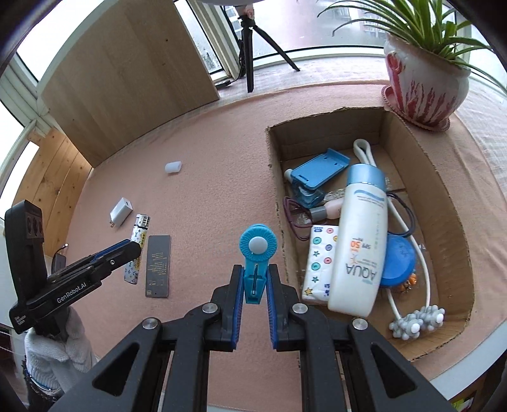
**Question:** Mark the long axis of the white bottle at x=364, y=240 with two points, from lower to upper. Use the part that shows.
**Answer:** x=350, y=315 and x=366, y=164

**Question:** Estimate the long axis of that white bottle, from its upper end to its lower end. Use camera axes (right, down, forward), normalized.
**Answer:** (-0.32, 0.85, -0.42)

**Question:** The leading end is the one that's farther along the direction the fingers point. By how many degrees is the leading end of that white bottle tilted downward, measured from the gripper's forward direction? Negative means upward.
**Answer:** -53

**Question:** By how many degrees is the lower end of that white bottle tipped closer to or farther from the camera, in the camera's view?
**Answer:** closer to the camera by 26 deg

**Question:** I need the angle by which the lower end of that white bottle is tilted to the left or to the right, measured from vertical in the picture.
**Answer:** to the left by 6 deg

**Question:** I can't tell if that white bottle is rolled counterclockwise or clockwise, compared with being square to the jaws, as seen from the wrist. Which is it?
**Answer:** clockwise

